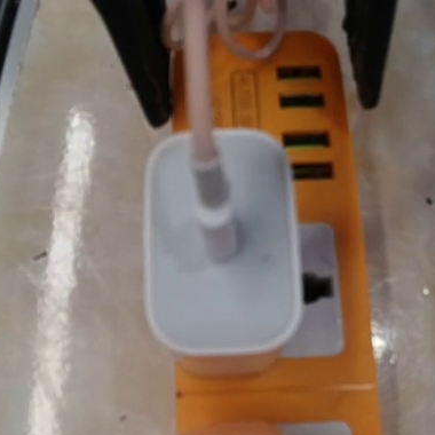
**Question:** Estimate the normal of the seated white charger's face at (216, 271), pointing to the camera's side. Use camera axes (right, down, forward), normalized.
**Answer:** (-0.03, -0.35, -0.93)

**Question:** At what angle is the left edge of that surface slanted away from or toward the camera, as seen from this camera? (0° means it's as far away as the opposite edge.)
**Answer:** away from the camera by 2 deg

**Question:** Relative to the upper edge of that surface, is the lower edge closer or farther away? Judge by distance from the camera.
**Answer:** closer

